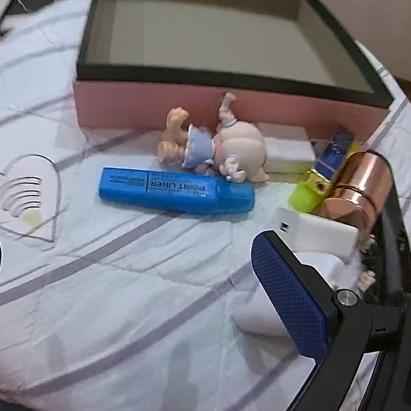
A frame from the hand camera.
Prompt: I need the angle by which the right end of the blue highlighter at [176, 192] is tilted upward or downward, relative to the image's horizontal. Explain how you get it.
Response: Ends: right [254, 202]; left [98, 181]
Result: down by 8 deg

